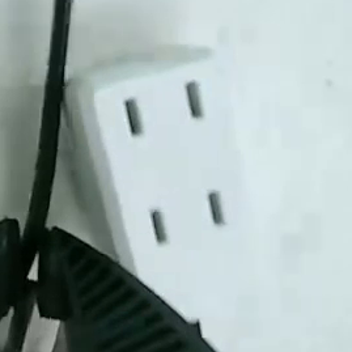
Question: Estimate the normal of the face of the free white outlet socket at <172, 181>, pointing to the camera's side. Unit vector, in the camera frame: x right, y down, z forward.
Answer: x=0.44, y=0.14, z=-0.89

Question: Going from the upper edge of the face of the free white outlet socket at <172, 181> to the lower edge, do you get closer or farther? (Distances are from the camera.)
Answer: farther

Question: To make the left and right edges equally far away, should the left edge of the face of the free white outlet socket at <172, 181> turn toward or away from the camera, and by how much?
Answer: turn it 26 deg away from the camera

